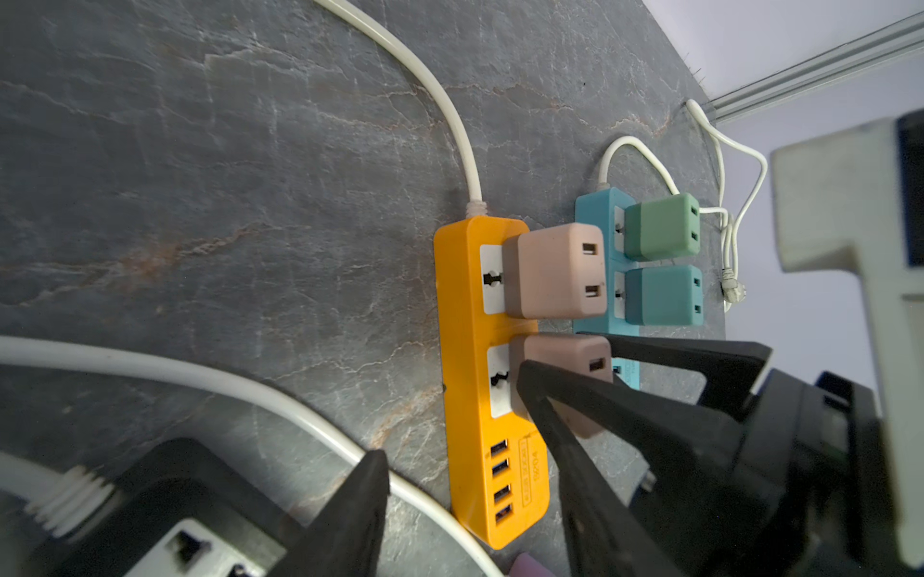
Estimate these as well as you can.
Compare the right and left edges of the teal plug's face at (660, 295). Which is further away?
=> left
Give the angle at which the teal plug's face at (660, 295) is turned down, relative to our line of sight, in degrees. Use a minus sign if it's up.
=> -5
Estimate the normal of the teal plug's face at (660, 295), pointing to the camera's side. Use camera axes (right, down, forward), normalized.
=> x=-0.78, y=-0.10, z=-0.62
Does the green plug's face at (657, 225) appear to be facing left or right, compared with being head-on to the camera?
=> left
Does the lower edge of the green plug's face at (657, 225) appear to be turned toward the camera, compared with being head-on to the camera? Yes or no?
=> yes
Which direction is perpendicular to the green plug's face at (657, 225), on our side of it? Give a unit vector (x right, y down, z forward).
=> x=-0.79, y=-0.12, z=-0.61
